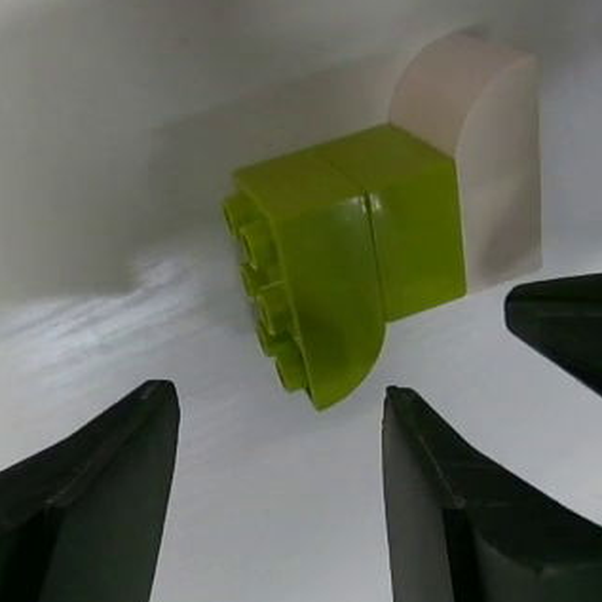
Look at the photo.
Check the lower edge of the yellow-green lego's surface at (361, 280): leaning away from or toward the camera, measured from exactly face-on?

away

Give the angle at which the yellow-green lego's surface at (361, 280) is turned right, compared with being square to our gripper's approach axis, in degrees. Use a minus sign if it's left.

20

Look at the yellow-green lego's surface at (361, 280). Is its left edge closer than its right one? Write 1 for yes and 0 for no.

1

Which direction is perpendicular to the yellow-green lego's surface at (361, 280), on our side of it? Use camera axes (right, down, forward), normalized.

x=0.31, y=0.42, z=-0.85

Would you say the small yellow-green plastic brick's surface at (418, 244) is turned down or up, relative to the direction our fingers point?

up

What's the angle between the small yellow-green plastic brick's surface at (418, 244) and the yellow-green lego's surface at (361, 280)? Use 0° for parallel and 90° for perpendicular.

0°

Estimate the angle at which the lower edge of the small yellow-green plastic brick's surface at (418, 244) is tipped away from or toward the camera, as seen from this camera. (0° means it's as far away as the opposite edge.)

23° away

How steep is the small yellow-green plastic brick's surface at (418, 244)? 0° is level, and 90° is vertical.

2°

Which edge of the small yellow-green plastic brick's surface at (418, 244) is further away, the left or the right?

right

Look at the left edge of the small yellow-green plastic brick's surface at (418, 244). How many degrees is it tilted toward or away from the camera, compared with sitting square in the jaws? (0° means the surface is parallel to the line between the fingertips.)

19° toward

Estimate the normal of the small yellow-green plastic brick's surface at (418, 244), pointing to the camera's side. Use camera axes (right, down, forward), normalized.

x=0.31, y=0.41, z=-0.85

